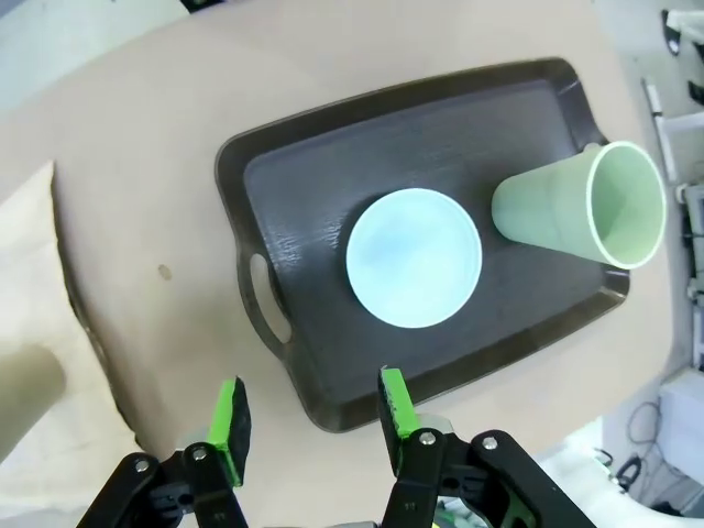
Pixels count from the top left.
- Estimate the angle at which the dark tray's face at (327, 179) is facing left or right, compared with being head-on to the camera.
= 4 degrees right
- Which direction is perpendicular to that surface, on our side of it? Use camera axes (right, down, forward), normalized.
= x=0.13, y=0.10, z=-0.99
